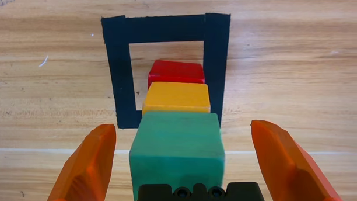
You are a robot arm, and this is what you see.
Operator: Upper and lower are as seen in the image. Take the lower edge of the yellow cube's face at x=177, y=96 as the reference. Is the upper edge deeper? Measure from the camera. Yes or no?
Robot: Yes
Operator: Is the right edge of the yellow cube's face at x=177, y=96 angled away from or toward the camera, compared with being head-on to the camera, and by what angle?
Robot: 5 deg away from the camera
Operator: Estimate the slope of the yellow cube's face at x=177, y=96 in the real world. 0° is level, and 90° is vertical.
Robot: 84 deg
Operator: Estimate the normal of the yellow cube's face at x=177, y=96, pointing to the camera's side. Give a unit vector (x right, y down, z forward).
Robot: x=0.04, y=-0.87, z=-0.49
